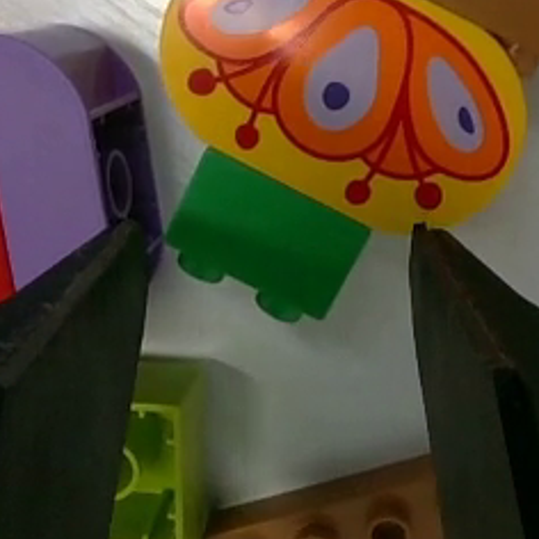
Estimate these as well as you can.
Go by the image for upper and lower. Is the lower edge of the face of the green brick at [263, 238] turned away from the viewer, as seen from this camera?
yes
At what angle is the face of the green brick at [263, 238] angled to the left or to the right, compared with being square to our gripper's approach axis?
left by 7 deg
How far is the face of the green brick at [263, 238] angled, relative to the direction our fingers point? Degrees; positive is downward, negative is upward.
-38
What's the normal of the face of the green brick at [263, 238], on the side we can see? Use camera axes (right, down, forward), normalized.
(-0.14, 0.34, -0.93)
